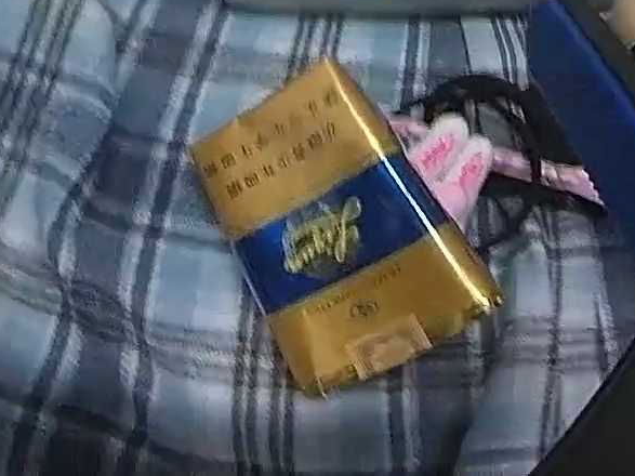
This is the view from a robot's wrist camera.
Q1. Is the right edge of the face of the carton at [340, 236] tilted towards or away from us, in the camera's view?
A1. towards

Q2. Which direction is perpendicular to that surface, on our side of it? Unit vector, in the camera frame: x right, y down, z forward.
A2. x=-0.37, y=0.02, z=-0.93

